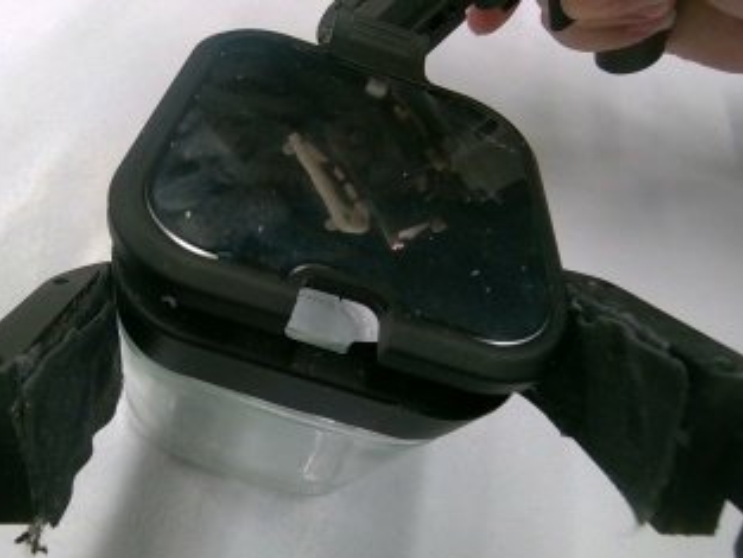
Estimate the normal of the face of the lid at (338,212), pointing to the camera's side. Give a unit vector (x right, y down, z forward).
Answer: (0.33, -0.52, -0.78)
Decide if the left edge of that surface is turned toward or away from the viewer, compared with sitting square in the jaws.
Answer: toward
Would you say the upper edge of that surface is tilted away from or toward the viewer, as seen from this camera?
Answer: away
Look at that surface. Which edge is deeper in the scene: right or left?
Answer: right
